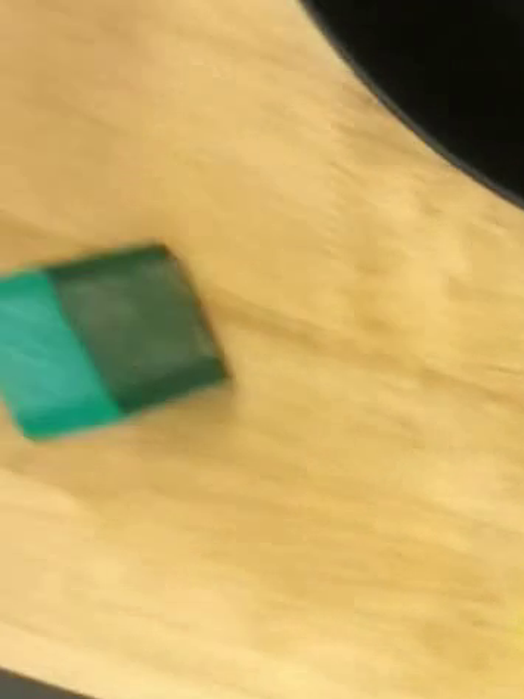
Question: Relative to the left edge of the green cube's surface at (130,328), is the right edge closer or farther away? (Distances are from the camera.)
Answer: Farther away

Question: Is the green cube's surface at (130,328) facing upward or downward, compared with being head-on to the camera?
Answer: Up

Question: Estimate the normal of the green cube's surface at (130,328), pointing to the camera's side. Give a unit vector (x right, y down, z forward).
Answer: [0.76, -0.22, -0.61]

